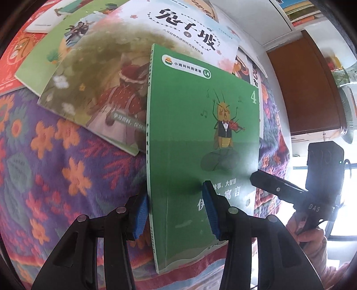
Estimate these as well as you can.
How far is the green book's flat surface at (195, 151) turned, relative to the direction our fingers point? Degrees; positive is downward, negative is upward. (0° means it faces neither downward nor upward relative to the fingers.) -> -14
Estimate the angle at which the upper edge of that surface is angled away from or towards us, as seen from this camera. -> towards us by 3°
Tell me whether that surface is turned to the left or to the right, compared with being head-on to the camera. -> to the right
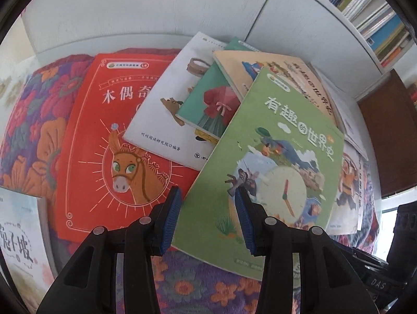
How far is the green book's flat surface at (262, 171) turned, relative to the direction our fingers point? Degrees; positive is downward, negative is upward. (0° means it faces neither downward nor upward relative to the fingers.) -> -32
